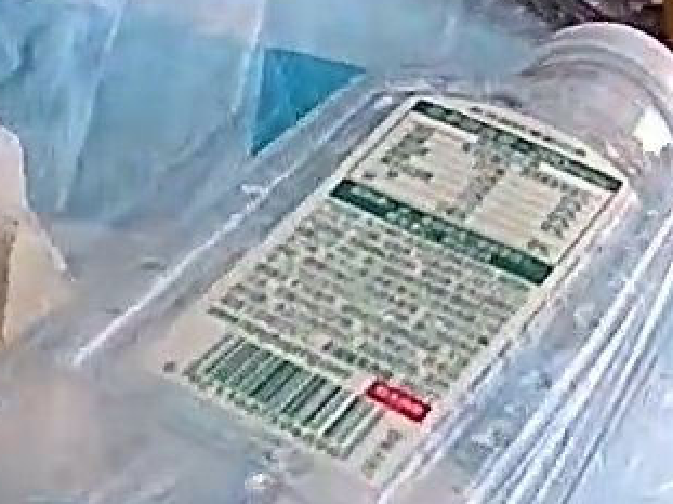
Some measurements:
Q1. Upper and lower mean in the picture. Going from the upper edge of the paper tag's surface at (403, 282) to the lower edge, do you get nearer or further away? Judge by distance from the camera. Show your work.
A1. Normal (right, down, forward): (0.17, -0.71, -0.69)
Result: nearer

